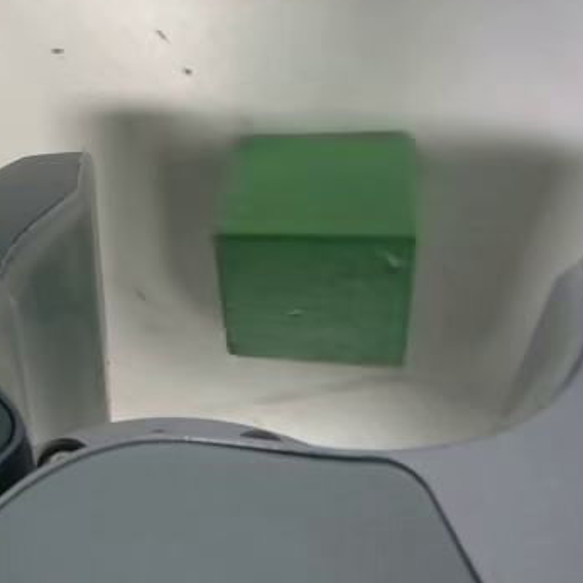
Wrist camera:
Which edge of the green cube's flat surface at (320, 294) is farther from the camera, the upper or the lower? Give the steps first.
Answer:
Normal (right, down, forward): x=-0.07, y=0.68, z=-0.73
Result: The lower edge
